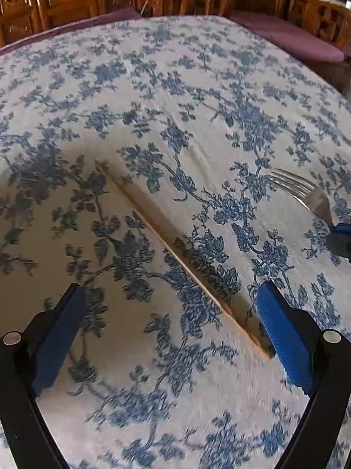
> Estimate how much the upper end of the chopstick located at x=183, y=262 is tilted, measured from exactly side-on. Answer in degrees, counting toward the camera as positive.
-19
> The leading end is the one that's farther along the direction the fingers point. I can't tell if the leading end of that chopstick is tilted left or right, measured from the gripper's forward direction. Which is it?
Left
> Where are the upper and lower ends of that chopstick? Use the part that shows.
x=97, y=161 and x=271, y=358
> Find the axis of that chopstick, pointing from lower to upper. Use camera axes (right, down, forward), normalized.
(-0.63, -0.69, 0.35)
